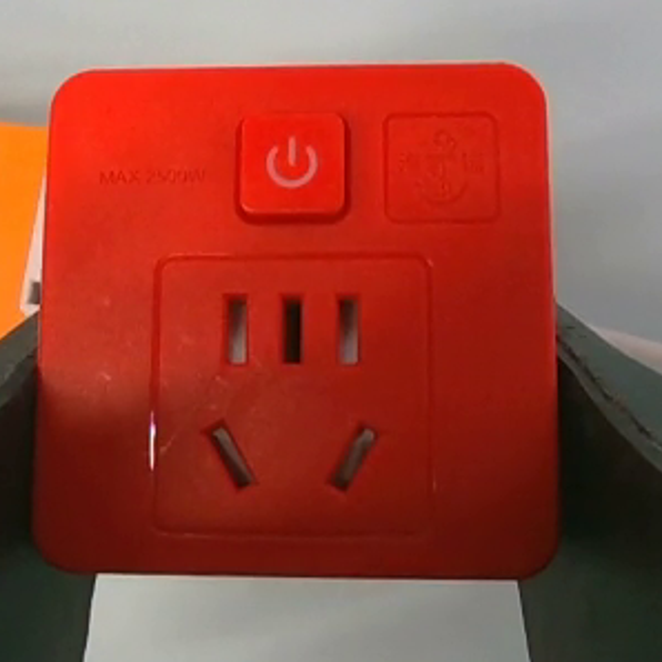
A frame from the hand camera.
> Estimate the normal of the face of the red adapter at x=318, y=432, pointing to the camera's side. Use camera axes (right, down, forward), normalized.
[0.00, -0.07, -1.00]
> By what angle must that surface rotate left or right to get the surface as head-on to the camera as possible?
turn it right by 1°
